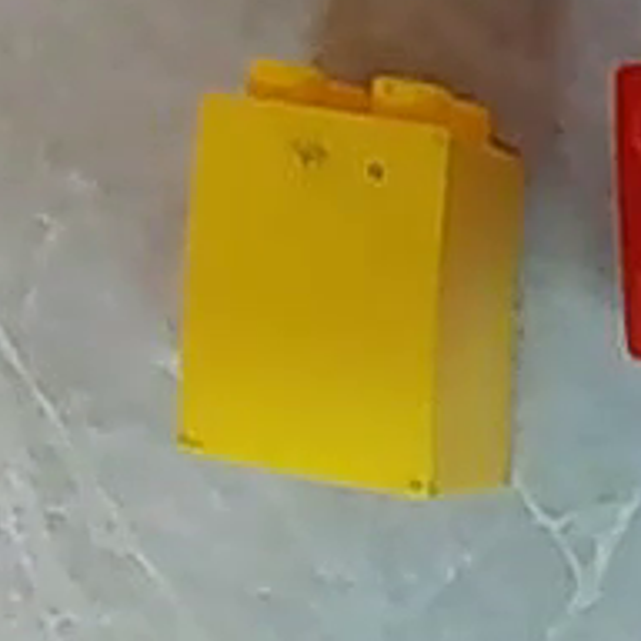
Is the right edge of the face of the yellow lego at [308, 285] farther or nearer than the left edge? Nearer
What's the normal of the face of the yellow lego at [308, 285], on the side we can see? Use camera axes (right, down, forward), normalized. [-0.38, -0.01, -0.93]
